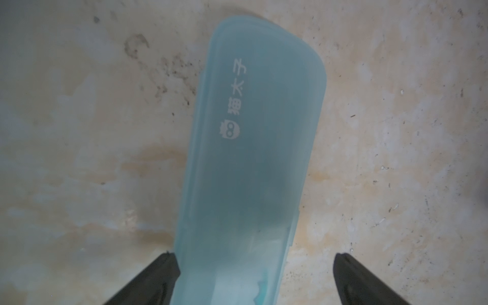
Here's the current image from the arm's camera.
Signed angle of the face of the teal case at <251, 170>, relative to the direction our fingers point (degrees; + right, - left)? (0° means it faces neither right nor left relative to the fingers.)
22
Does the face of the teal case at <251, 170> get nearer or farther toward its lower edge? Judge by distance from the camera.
Farther.
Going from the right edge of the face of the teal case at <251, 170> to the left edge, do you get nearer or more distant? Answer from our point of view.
Nearer.
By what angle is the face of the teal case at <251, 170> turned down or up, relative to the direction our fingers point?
Up by 16 degrees.
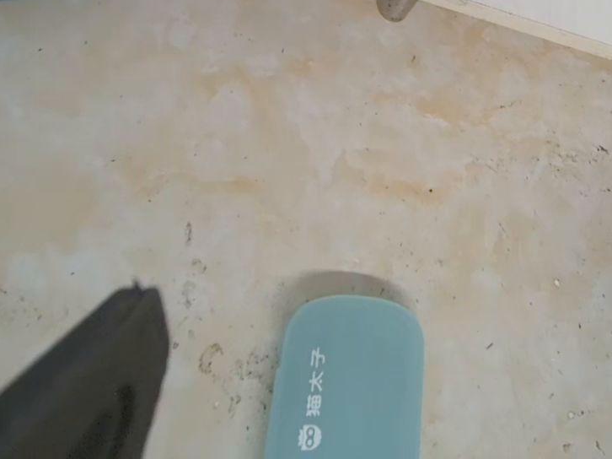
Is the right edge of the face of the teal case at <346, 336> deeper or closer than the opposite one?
Deeper.
